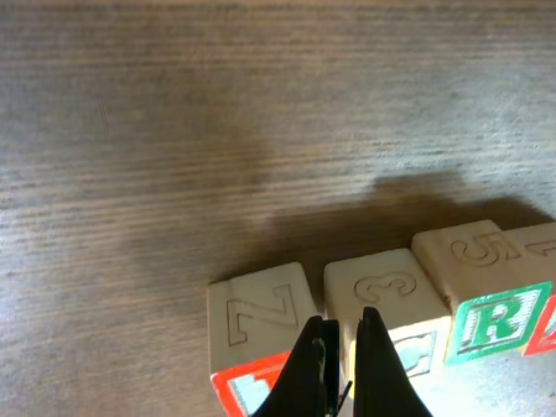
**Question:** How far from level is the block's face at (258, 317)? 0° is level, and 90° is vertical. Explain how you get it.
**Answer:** Normal (right, down, forward): [-0.16, -0.73, -0.67]
Up: [0.15, 0.56, -0.82]
Result: 83 degrees

